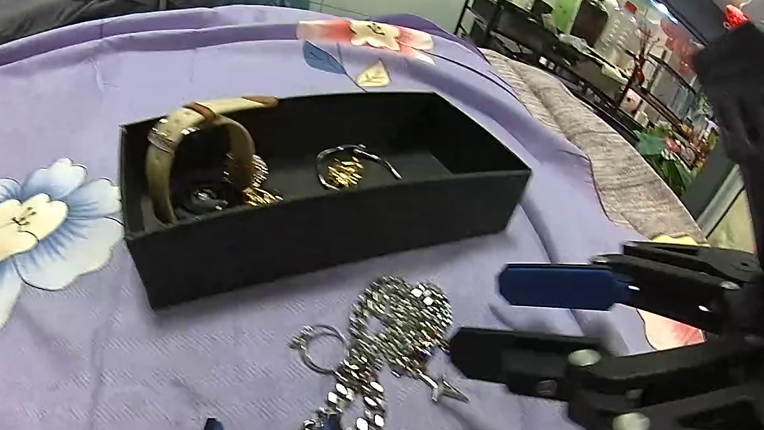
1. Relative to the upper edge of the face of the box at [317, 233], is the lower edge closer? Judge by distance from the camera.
no
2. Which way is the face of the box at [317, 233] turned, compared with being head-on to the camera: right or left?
right
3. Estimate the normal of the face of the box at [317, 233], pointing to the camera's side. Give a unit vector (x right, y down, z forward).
(0.47, 0.61, -0.64)
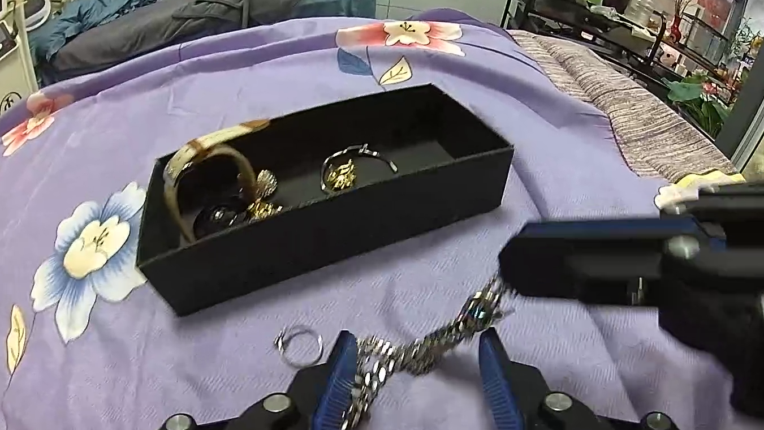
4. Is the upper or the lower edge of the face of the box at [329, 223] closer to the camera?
the upper edge
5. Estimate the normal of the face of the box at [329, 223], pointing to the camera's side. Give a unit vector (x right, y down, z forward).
(0.38, 0.61, -0.69)
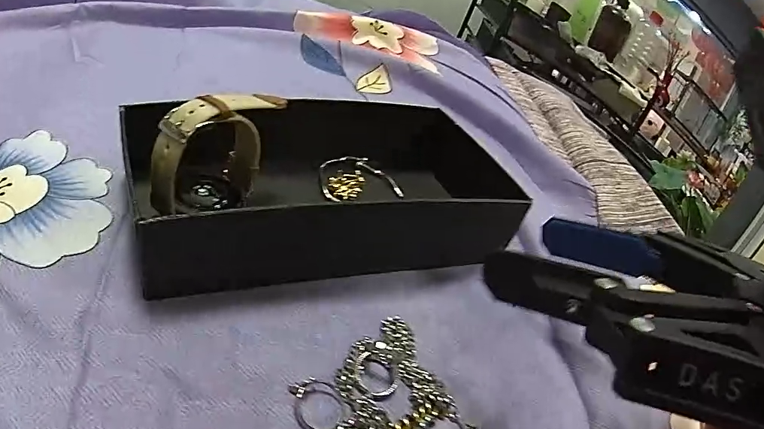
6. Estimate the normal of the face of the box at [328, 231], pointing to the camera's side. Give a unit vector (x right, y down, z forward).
(0.45, 0.62, -0.64)
